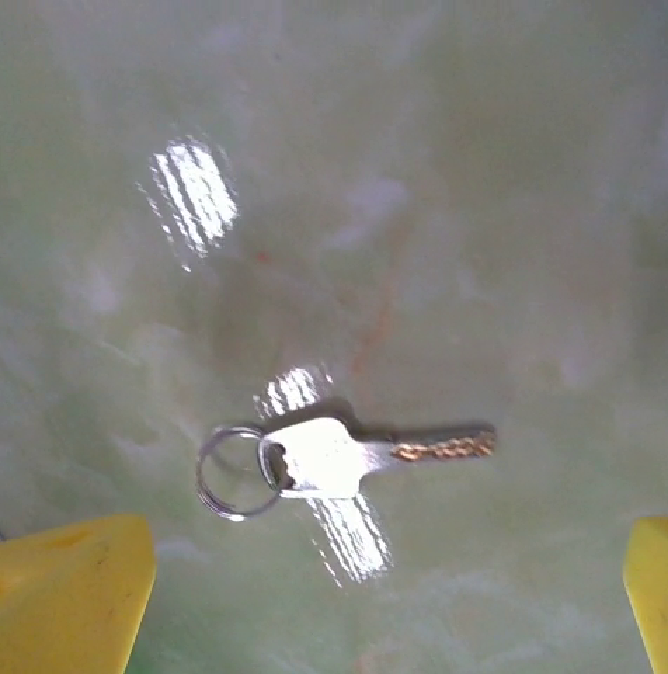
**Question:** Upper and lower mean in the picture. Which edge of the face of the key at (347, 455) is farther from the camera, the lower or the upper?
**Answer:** lower

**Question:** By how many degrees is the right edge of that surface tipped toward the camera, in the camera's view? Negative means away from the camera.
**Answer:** 7

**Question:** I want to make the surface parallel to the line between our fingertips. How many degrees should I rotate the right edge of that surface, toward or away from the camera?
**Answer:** turn it away from the camera by 2 degrees

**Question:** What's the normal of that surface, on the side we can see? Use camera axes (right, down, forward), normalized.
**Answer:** x=-0.13, y=0.39, z=-0.91

